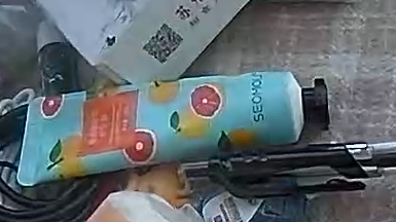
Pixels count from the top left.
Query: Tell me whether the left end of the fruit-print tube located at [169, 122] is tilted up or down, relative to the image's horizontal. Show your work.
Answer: Ends: left [12, 148]; right [328, 103]
Result: Down.
